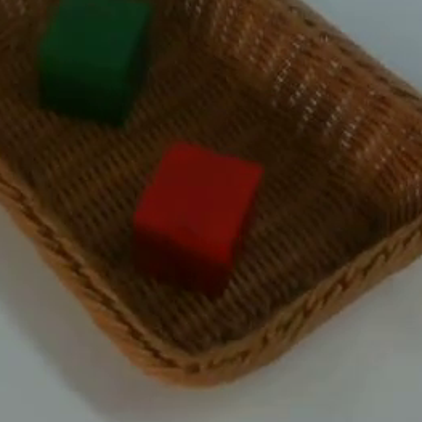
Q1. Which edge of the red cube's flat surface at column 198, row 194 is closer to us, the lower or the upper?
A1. lower

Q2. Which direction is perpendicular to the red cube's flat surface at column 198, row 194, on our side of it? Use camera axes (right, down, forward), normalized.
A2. (0.03, -0.55, -0.84)

